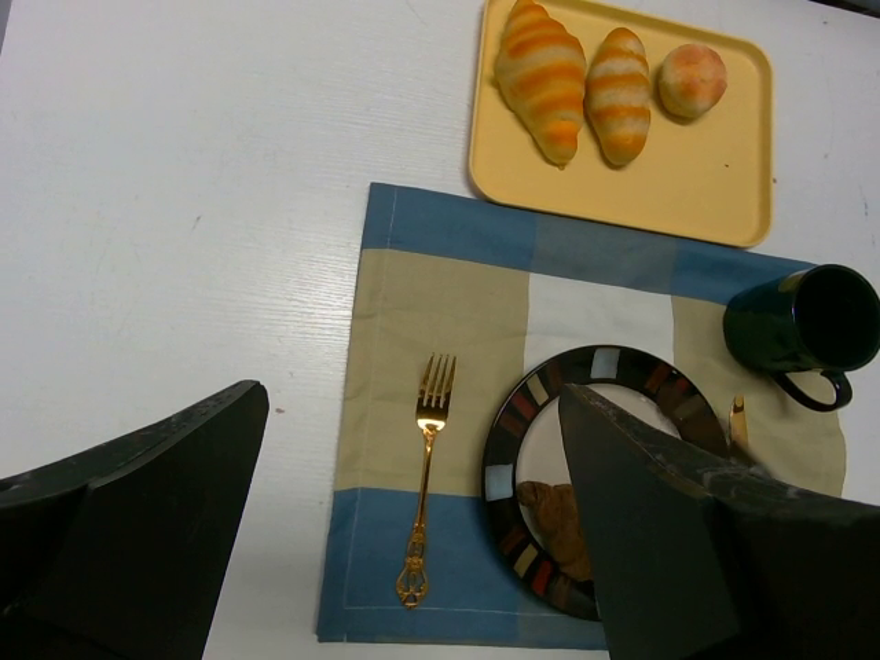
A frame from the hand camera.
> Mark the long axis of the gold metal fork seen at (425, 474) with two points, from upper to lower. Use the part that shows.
(439, 354) and (409, 608)
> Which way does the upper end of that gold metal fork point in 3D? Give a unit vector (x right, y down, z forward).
(0.12, -0.98, 0.14)
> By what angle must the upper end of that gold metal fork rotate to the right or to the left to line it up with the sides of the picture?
turn it 7° left
